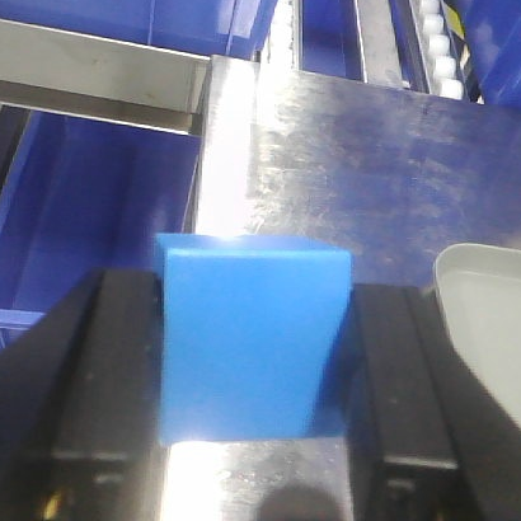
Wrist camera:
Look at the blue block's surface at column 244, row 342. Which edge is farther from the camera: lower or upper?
lower
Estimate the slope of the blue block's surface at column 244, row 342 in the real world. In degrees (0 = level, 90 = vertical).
65°
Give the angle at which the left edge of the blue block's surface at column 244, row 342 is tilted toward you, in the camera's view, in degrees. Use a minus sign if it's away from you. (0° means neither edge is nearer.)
6
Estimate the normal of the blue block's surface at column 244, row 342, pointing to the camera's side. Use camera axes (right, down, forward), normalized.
[0.12, 0.41, -0.90]
